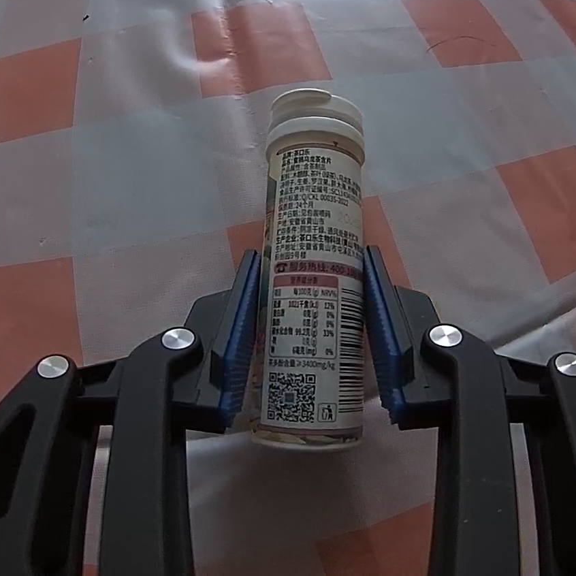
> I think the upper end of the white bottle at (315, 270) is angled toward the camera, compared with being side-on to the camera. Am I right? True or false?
False.
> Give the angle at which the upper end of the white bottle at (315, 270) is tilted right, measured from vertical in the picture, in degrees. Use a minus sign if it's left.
1
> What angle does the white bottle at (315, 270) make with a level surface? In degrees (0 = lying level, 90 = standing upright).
1 degree.
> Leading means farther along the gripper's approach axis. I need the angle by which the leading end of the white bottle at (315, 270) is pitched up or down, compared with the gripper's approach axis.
Up by 45 degrees.
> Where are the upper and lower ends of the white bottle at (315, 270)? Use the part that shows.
(317, 89) and (311, 450)
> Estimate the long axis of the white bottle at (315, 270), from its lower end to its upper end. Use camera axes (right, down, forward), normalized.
(0.04, -0.98, 0.19)
